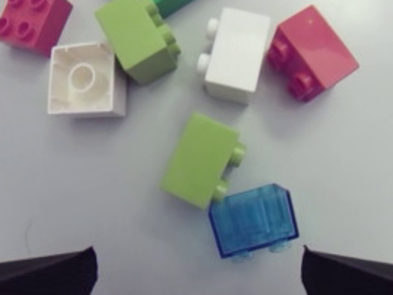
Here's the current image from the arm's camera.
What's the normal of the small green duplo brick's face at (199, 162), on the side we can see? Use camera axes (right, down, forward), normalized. [-0.07, -0.01, -1.00]
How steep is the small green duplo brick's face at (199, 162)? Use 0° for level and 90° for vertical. 2 degrees
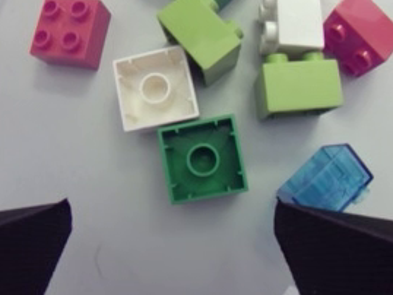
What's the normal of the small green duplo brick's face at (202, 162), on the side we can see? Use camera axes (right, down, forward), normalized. [-0.05, -0.04, -1.00]
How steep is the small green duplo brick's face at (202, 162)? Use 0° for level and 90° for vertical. 1 degree
